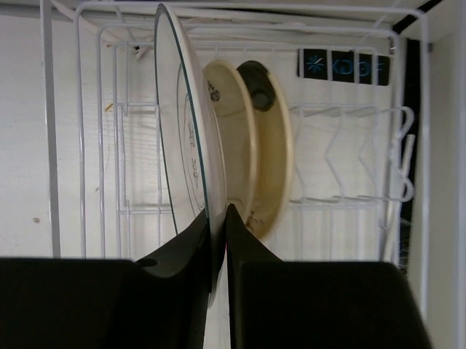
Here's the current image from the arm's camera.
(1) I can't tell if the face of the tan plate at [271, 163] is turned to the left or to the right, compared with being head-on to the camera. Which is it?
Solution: Left
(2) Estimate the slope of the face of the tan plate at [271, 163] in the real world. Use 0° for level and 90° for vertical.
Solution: 61°
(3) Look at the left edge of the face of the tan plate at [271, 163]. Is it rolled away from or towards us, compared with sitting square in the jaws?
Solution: Away
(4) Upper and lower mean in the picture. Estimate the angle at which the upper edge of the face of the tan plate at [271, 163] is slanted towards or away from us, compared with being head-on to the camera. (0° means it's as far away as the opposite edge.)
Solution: Towards by 1°
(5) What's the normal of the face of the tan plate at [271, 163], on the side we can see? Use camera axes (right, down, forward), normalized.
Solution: [-0.84, 0.03, -0.54]
